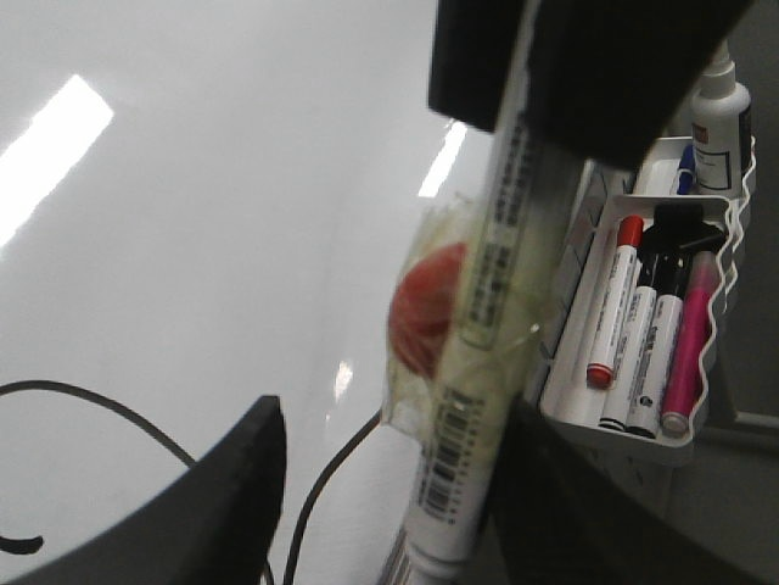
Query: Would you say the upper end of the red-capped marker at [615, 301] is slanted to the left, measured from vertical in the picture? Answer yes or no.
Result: No.
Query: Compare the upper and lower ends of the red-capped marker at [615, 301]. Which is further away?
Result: The upper end.
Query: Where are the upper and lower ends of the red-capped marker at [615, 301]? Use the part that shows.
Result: [635, 215] and [595, 386]
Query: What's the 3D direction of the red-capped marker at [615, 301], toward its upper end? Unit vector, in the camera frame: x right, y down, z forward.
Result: [0.38, -0.78, 0.50]
